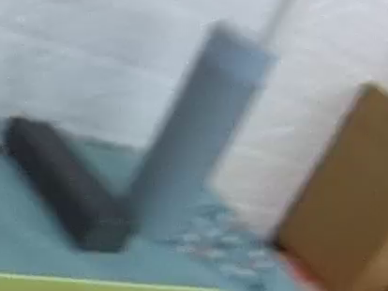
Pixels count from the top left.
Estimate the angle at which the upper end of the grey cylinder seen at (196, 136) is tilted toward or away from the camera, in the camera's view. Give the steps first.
Ends: upper (247, 35); lower (142, 235)
Axis, lower to upper (right, down, forward): x=0.46, y=-0.85, z=-0.27
Result: 15° toward the camera
